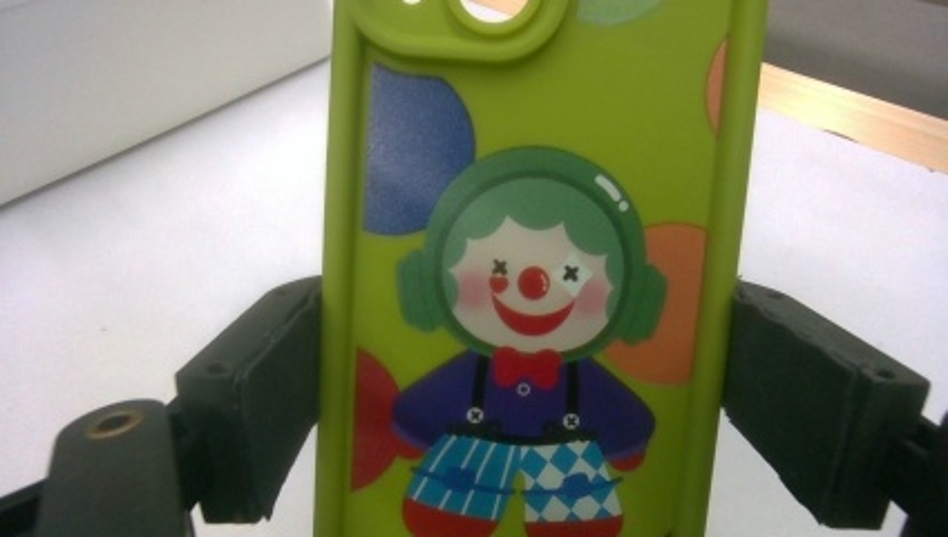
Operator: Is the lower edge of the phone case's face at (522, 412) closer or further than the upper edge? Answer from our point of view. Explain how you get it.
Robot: Normal (right, down, forward): [0.03, 0.16, -0.99]
Result: Further.
